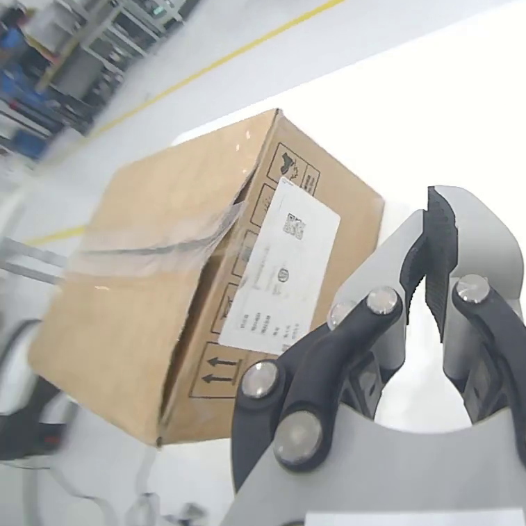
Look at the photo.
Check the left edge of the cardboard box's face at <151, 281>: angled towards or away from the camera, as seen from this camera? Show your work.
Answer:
Normal (right, down, forward): [-0.77, -0.32, -0.55]
Result: Away
